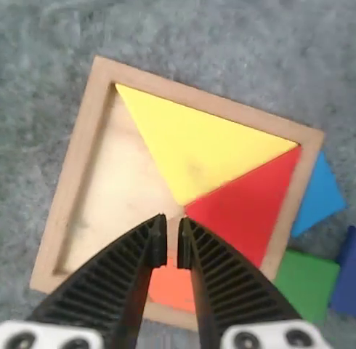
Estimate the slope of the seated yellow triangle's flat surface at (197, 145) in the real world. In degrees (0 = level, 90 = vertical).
1°
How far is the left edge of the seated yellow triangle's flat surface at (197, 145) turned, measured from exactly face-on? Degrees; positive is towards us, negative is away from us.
6
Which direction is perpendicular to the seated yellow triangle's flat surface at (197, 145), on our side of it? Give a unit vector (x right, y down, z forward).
x=0.04, y=0.07, z=-1.00
